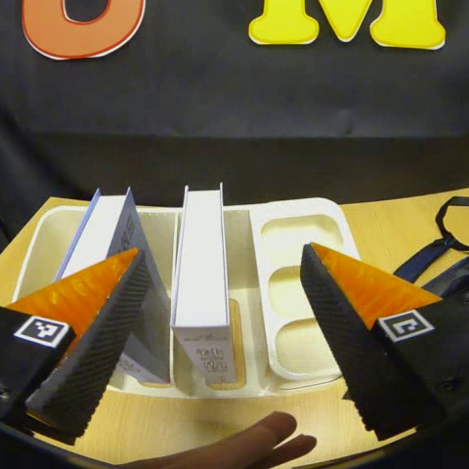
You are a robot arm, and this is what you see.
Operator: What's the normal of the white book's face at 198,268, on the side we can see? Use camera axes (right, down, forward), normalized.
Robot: x=0.00, y=-0.71, z=-0.70
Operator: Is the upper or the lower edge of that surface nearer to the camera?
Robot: lower
